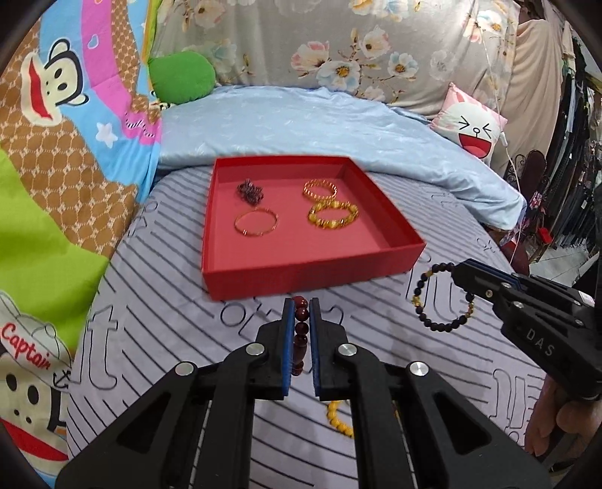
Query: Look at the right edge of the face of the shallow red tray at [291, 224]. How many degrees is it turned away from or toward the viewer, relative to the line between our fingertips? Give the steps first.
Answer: Normal (right, down, forward): (0.11, -0.70, -0.70)
Line between the fingertips: (1.00, 0.01, 0.01)
Result: Away by 6°.
